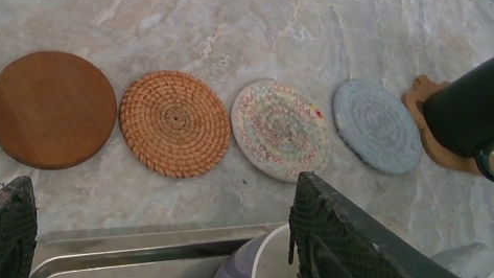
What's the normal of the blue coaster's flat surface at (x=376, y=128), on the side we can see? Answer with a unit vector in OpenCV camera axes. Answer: [0.44, -0.39, -0.81]
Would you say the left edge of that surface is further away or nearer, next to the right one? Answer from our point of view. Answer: Nearer.
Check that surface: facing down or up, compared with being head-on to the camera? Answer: Up.
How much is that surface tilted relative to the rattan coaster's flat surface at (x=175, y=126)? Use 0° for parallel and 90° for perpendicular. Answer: 0°.
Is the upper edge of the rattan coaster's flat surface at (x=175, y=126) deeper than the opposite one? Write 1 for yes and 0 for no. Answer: 1
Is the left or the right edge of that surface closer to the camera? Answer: The left edge.
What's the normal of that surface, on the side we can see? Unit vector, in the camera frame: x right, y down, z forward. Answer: [0.44, -0.40, -0.81]
